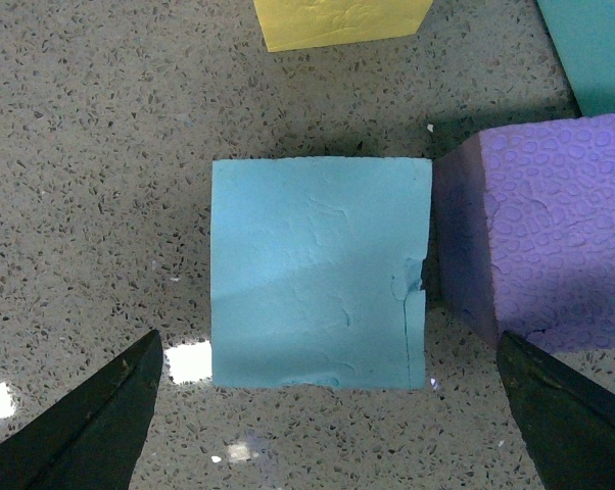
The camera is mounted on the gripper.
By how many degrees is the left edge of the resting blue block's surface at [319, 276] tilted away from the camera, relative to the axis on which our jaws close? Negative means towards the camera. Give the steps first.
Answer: Normal (right, down, forward): x=-0.02, y=0.04, z=-1.00
Line between the fingertips: x=1.00, y=0.02, z=0.05
Result: 4
